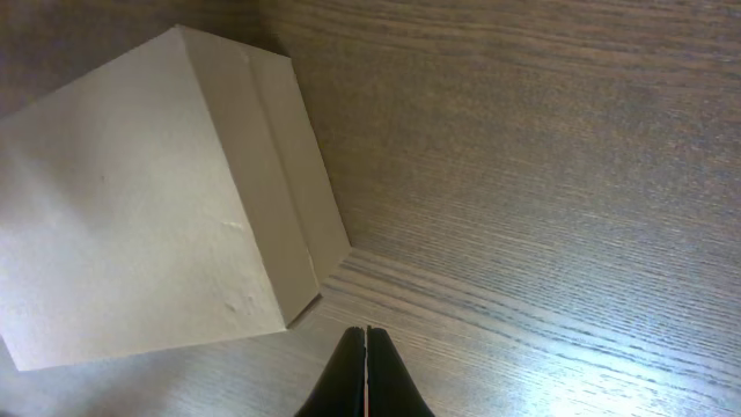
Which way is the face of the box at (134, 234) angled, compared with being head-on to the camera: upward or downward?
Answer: down
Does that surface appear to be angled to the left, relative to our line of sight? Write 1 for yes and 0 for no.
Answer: 1
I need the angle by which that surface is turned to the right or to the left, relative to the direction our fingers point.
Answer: left by 15 deg
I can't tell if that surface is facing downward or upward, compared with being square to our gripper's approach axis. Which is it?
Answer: up
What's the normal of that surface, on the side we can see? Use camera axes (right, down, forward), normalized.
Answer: [-0.25, 0.24, -0.94]
